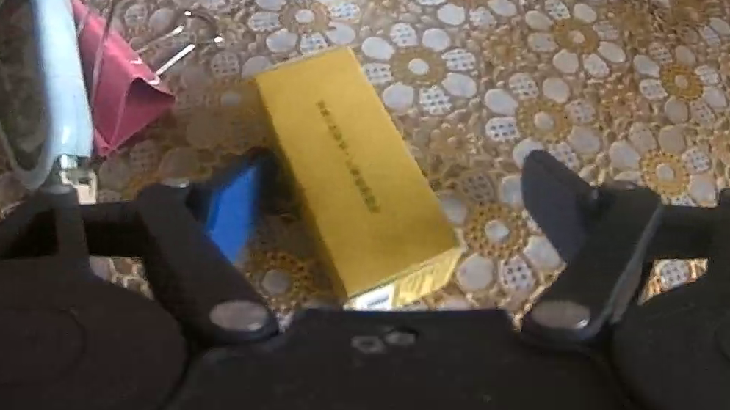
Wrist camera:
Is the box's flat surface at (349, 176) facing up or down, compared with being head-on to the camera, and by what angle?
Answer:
up by 26°
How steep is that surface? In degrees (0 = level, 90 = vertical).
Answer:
1°
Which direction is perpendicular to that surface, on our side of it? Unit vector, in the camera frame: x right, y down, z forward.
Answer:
(0.00, -0.39, -0.92)
